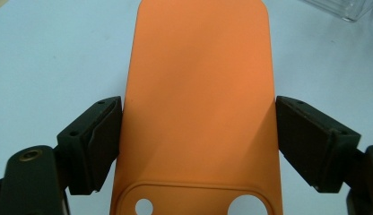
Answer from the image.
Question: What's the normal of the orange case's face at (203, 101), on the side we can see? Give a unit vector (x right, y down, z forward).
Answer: (0.00, -0.25, -0.97)

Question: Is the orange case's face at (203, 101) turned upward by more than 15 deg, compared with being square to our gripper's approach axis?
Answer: Yes

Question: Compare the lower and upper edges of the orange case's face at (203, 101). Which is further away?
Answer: The upper edge

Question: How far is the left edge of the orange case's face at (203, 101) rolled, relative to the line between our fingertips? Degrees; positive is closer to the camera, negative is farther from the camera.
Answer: 0

